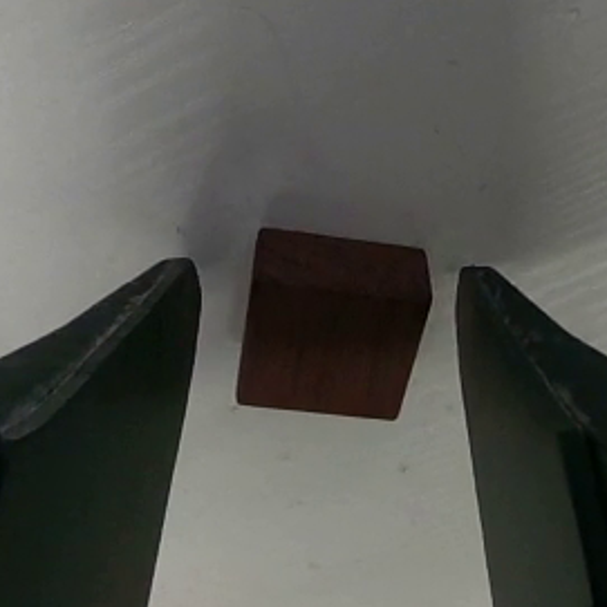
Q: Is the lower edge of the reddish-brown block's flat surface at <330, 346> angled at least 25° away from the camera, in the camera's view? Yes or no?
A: yes
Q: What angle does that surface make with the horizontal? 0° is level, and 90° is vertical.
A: 2°
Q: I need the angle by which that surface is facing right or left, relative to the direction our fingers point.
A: 3° right
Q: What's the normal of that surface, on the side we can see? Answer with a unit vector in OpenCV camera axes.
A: [-0.01, 0.63, -0.78]
